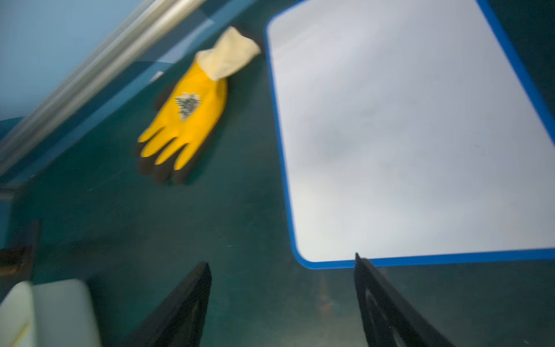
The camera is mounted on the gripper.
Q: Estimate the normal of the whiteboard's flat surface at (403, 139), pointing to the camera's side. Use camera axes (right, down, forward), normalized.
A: [-0.40, -0.20, -0.90]
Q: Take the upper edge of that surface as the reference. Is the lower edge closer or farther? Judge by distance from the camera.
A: Closer.
